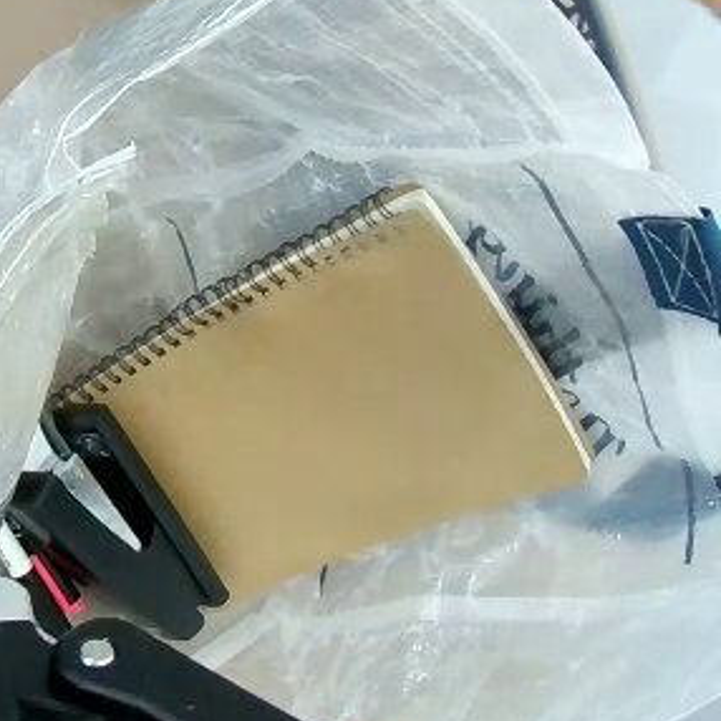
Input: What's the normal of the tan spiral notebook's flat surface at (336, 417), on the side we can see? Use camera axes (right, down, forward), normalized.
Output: (-0.26, 0.65, -0.71)
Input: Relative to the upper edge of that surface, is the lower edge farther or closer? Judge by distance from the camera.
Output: Farther
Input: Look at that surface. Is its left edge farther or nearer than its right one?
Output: Farther
